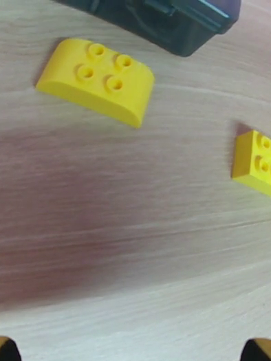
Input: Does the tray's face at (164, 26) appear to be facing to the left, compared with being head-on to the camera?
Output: Yes
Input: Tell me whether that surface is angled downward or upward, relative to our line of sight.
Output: Down
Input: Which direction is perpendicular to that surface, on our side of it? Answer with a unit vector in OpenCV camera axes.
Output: [-0.37, 0.92, -0.15]
